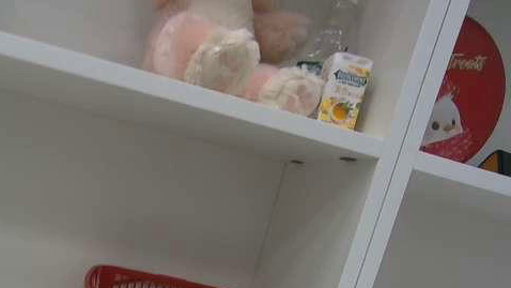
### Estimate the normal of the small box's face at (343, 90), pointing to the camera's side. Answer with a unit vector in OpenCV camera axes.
(0.21, -0.09, -0.97)

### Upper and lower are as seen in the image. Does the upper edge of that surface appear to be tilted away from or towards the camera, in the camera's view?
Away.

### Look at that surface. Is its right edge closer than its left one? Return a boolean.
False

